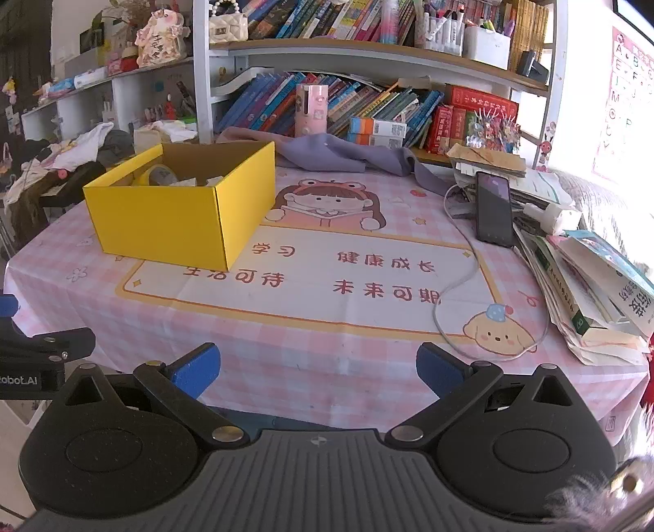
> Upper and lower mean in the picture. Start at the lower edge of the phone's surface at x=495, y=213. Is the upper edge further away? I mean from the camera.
Yes
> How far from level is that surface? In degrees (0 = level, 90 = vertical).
30°
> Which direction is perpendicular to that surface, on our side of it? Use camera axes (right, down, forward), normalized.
x=-0.11, y=-0.41, z=-0.91
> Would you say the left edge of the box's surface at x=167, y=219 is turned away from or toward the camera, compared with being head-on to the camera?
Away
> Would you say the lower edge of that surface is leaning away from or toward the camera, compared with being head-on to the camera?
Away
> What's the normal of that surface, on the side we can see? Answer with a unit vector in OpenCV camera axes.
x=-0.14, y=0.60, z=-0.79
